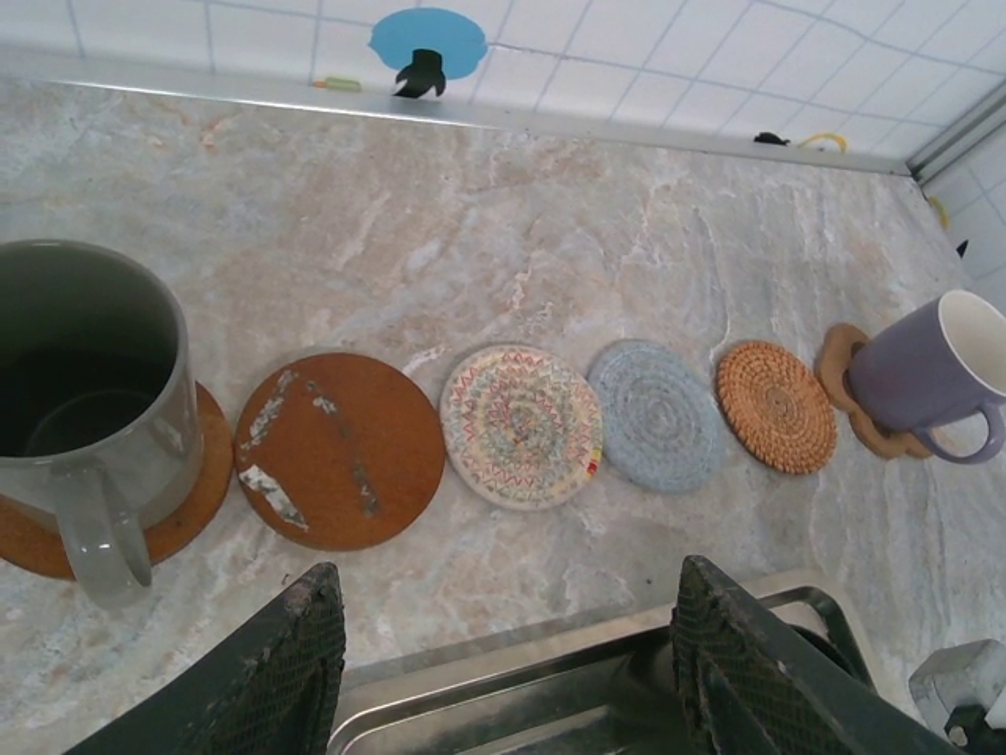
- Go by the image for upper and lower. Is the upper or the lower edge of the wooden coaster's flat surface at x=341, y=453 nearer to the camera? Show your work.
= Normal (right, down, forward): [0.34, -0.43, -0.83]
Result: The lower edge.
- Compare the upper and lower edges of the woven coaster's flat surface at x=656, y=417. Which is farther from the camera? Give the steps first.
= Normal (right, down, forward): [0.33, -0.44, -0.84]
Result: The upper edge.
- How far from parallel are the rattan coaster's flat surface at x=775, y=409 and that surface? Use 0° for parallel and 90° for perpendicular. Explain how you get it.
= Normal (right, down, forward): [0.35, -0.43, -0.83]
Other normal: [0.33, -0.44, -0.84]
Result: 1 degree.
